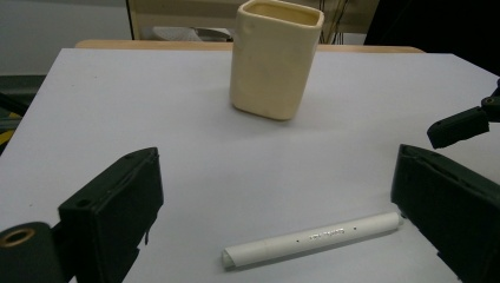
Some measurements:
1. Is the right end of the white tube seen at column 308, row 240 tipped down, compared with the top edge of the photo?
No
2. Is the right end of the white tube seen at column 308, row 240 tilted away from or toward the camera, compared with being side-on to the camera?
Away from the camera
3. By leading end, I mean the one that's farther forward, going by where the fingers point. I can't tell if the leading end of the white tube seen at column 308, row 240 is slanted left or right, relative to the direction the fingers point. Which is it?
Right
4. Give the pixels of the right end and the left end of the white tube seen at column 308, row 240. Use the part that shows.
column 401, row 219 and column 222, row 259
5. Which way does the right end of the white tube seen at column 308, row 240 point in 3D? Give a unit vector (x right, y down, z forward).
[0.95, -0.08, 0.30]
